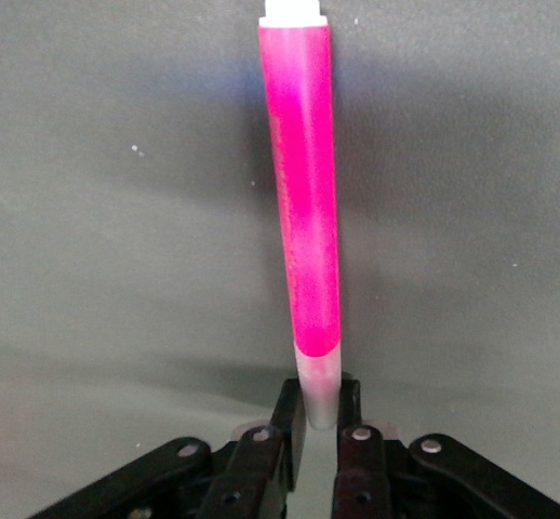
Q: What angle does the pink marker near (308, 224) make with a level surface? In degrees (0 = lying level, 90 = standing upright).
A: 1 degree
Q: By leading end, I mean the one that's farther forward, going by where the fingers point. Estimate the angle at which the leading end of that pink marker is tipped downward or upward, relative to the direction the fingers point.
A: downward by 64 degrees
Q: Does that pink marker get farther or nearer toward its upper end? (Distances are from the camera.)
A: nearer
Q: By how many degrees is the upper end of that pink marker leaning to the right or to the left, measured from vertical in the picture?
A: to the left by 4 degrees
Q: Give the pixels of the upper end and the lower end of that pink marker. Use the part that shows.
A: (290, 0) and (324, 428)
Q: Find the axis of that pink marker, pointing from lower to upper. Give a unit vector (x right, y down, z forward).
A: [-0.10, -0.86, -0.50]
